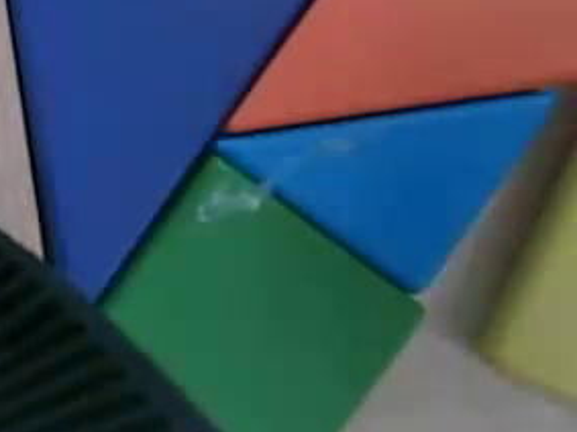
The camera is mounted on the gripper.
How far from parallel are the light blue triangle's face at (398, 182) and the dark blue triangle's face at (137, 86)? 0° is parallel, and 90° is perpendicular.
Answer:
2 degrees
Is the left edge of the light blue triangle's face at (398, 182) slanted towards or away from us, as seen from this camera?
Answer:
towards
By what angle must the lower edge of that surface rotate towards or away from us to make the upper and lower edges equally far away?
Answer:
turn it towards us by 9 degrees
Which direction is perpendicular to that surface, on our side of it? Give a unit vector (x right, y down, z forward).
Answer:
x=0.33, y=0.19, z=-0.92
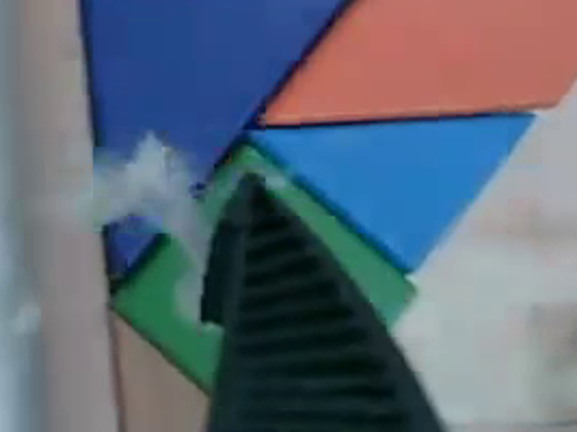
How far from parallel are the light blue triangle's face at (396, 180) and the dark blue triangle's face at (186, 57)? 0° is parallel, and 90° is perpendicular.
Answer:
1 degree
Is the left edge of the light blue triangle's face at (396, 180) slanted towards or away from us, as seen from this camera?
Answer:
towards
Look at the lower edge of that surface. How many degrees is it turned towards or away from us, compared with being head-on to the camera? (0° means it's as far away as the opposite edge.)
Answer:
away by 2 degrees
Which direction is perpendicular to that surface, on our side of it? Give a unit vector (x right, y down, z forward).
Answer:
x=0.34, y=0.07, z=-0.94
